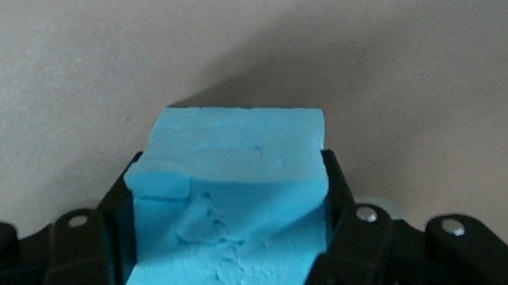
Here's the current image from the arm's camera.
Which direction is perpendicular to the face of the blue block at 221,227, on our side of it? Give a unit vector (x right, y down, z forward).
(-0.09, 0.28, -0.95)
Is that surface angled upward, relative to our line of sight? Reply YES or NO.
NO
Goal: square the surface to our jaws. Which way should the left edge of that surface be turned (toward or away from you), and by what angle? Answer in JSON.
{"turn": "toward", "degrees": 4}
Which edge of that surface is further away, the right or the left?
left
